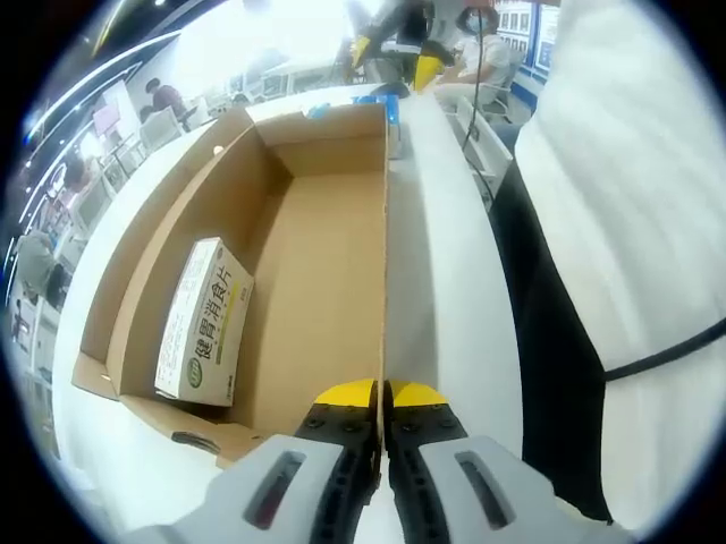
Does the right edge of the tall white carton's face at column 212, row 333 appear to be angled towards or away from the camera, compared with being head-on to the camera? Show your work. Normal (right, down, forward): x=0.99, y=-0.01, z=-0.10
Result: Away
